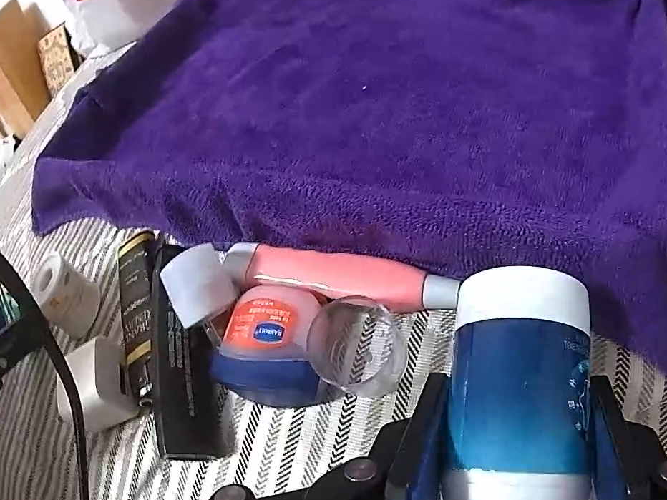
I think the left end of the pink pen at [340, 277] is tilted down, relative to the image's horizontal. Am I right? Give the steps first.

Ends: left [224, 256]; right [457, 296]
Result: no

